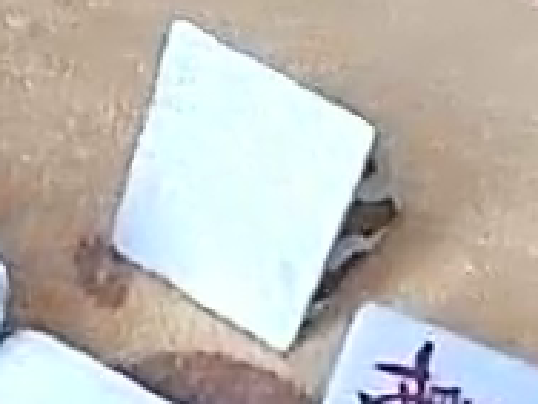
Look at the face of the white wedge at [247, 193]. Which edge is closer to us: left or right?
The right edge.
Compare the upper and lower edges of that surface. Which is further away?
The lower edge.
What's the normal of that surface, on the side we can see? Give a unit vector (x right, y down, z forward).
(-0.46, 0.51, -0.73)
